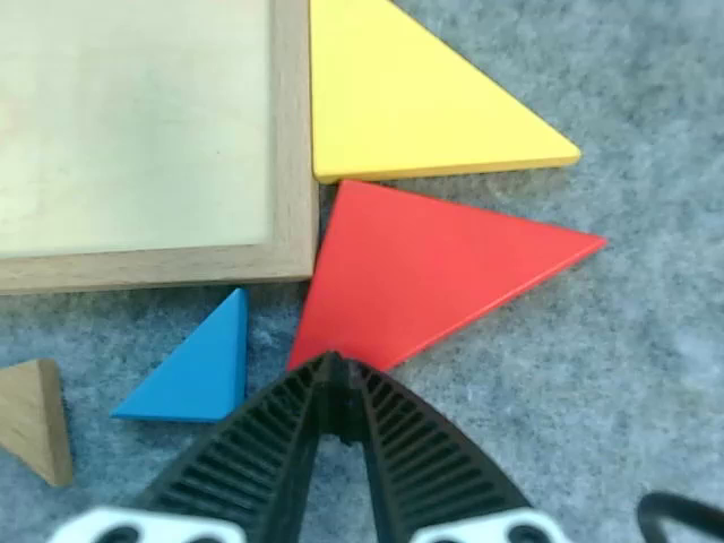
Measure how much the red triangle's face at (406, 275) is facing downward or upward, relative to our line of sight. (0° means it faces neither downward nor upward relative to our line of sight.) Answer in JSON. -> {"direction": "up", "degrees": 8}
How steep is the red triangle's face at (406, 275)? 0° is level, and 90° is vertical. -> 2 degrees
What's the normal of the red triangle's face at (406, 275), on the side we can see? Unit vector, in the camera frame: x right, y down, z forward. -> [-0.15, -0.15, -0.98]
